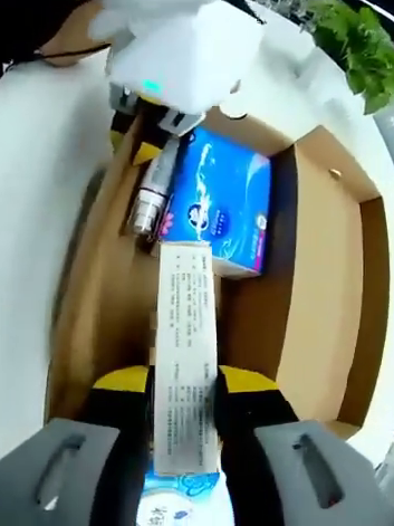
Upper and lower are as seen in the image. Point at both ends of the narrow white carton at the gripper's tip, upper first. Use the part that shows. <186, 243> and <183, 474>
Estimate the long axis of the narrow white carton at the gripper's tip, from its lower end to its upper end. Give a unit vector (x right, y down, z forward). x=-0.02, y=-0.83, z=0.56
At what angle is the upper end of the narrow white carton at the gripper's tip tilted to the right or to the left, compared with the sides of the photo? 1 deg right
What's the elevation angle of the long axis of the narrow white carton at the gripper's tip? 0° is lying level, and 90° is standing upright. 22 deg
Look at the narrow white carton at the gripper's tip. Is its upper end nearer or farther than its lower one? farther
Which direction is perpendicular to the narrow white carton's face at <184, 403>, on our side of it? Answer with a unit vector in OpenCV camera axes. x=0.14, y=-0.59, z=-0.80
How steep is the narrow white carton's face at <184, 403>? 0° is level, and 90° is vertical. 28 deg
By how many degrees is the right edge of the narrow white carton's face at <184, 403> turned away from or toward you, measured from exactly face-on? 6 deg away
